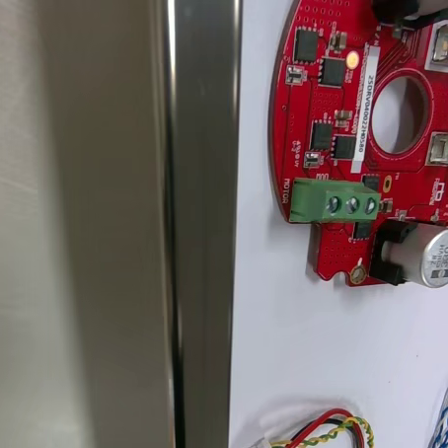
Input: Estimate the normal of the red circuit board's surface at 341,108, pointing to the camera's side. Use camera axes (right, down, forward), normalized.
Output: (0.46, 0.16, -0.87)
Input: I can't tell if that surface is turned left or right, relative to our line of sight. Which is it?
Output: right
